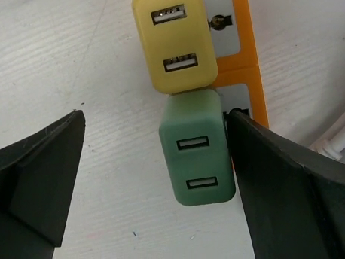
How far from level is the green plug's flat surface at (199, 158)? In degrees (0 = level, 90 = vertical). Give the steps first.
Normal (right, down, forward): x=-0.06, y=0.39, z=-0.92
Up: x=-0.10, y=0.39, z=-0.92
Result: 3°

